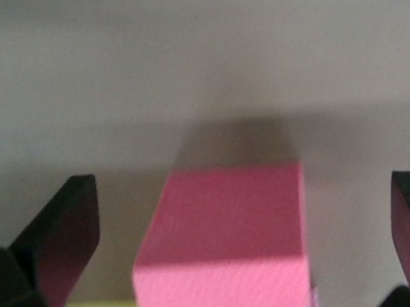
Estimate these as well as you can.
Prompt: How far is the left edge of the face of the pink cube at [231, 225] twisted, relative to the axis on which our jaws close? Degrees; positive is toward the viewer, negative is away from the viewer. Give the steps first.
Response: Normal (right, down, forward): (-0.12, -0.92, -0.38)
Line between the fingertips: (0.99, 0.01, -0.14)
Result: -4

